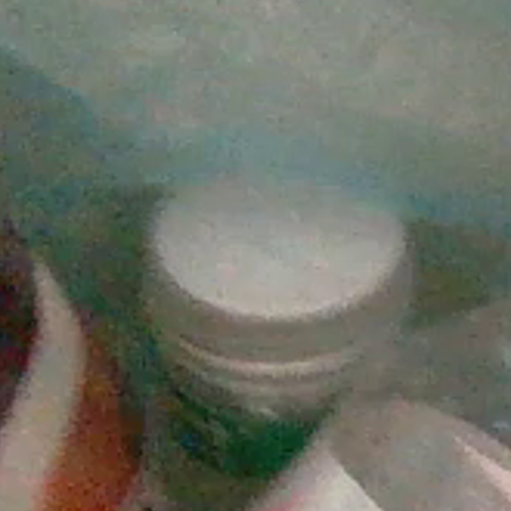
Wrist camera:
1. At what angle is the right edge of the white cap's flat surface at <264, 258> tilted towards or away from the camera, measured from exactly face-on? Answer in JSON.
{"direction": "towards", "degrees": 6}
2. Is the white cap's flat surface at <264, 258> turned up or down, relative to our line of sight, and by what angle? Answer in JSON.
{"direction": "up", "degrees": 28}
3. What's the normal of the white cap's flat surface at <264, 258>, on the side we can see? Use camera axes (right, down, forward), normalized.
[-0.11, -0.46, -0.88]
